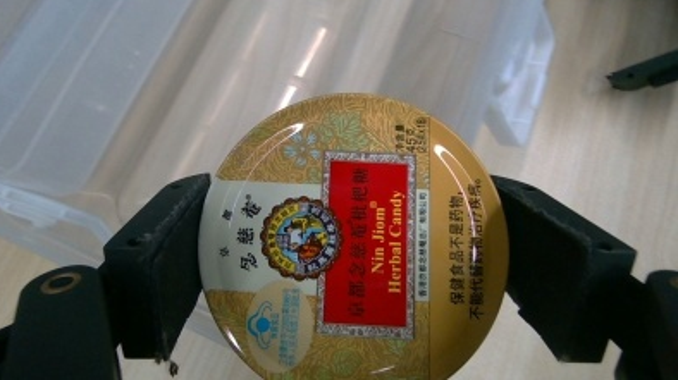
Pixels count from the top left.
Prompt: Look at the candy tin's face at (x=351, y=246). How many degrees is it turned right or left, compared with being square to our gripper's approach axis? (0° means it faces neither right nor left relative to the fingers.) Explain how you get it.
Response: Normal (right, down, forward): (0.03, -0.07, -1.00)
Fingers: (-0.06, -0.36, 0.93)
Result: Left by 3 degrees.

